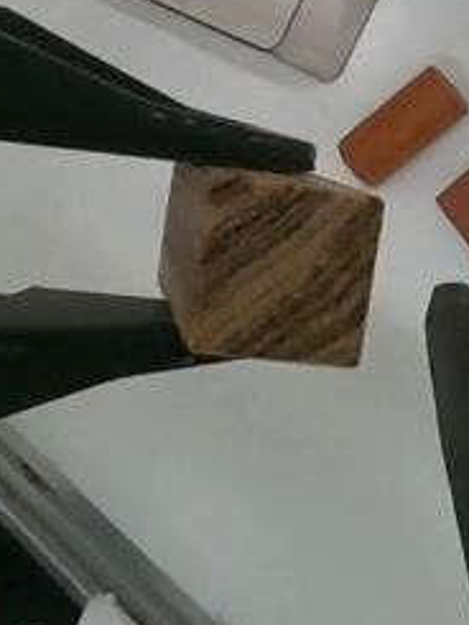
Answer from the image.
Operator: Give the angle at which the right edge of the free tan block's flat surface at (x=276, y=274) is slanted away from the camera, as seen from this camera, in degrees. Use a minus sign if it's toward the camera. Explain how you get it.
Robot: Normal (right, down, forward): [0.16, 0.25, -0.95]
Result: 12
